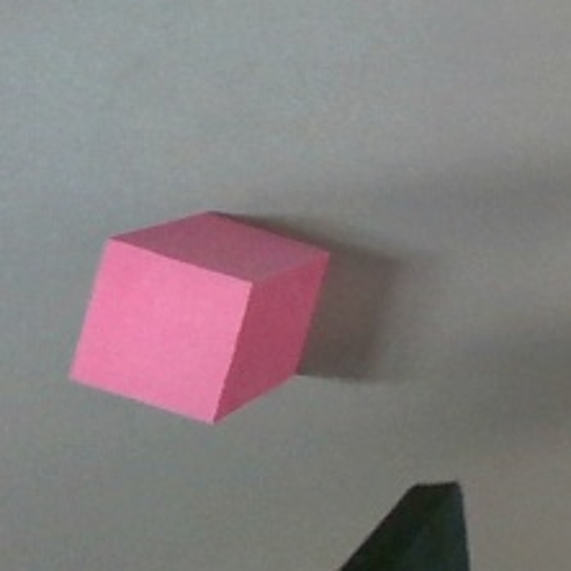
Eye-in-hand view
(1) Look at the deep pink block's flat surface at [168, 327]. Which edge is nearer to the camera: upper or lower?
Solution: the upper edge
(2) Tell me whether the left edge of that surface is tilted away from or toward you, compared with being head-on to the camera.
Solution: away from me
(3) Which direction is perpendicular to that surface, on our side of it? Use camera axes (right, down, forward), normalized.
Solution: [-0.50, 0.19, -0.84]
